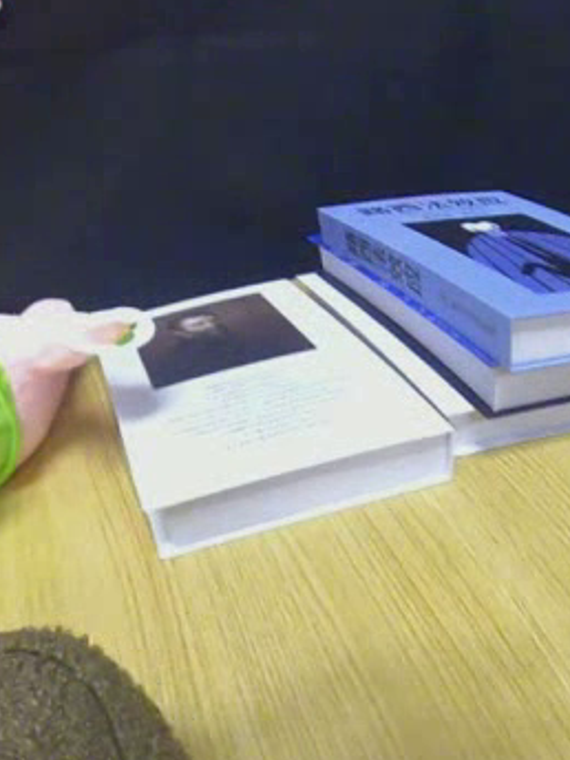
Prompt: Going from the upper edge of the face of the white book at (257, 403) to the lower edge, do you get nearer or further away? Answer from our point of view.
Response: Nearer.

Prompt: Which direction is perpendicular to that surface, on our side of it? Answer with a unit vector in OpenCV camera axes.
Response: x=-0.15, y=-0.85, z=-0.51

